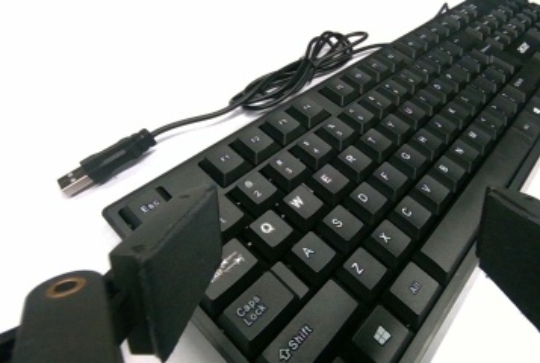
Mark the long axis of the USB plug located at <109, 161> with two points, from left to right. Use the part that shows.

<61, 190> and <152, 135>

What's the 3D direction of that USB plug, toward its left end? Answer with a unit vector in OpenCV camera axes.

x=-0.73, y=0.60, z=-0.33

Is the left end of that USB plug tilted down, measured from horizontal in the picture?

Yes

